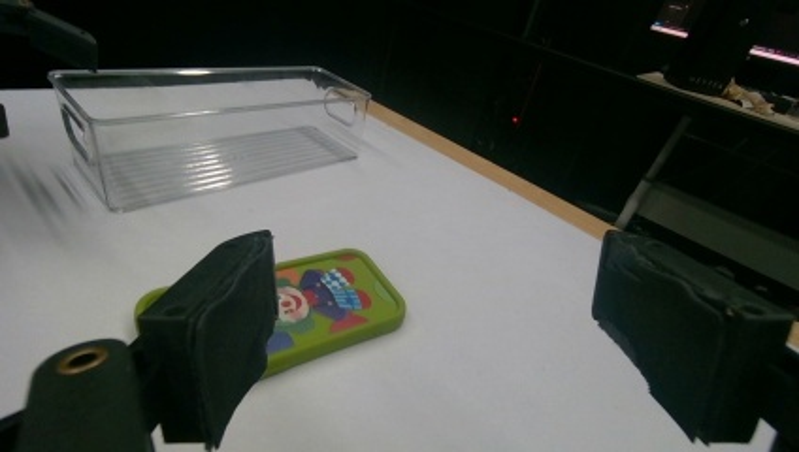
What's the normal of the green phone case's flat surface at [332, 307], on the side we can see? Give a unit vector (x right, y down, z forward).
x=0.21, y=-0.81, z=-0.55
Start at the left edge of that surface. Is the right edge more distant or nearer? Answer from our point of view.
more distant
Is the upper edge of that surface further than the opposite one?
yep
